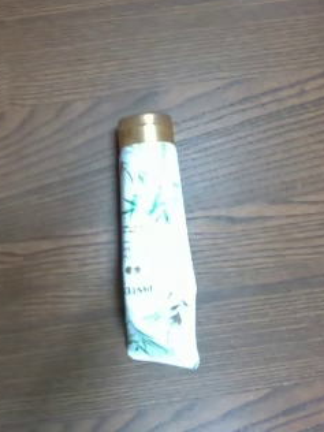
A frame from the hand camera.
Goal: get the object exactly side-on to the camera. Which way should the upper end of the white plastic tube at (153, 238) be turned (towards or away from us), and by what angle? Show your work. Ends: upper (142, 115); lower (165, 370)
Axis, lower to upper (right, down, forward): [-0.09, -0.99, 0.08]
Result: Turn it towards us by 2°.
